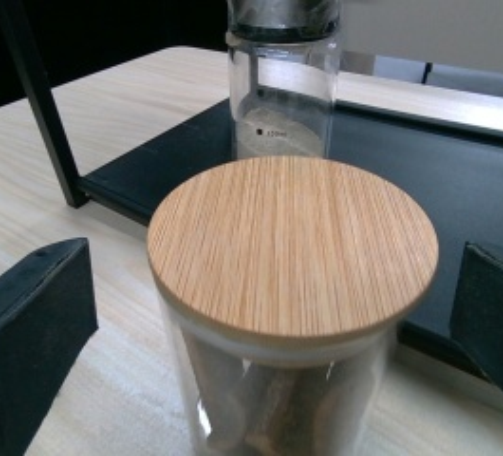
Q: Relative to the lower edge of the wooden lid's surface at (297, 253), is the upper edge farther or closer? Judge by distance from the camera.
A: Farther
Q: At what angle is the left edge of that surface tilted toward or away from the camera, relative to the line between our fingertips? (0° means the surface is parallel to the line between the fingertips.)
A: Away by 3 degrees
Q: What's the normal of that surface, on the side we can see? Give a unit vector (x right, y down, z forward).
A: [-0.01, -0.79, -0.62]
